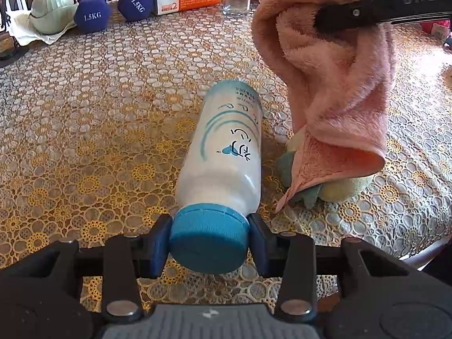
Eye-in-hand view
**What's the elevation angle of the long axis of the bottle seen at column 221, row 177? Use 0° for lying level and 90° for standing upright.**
7 degrees

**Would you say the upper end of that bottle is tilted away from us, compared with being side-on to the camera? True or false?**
true

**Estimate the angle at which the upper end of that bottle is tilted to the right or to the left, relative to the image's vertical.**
right by 12 degrees

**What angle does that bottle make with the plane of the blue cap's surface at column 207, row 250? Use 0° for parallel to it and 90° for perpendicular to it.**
78 degrees

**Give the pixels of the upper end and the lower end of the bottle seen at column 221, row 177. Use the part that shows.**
column 241, row 81 and column 200, row 272

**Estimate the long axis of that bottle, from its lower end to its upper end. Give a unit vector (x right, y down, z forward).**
[0.14, -0.68, 0.72]

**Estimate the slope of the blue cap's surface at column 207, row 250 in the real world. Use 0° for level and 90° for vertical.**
73 degrees

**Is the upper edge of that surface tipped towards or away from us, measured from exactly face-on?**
towards

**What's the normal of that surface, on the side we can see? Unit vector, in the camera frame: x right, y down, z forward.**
[-0.04, 0.54, -0.84]

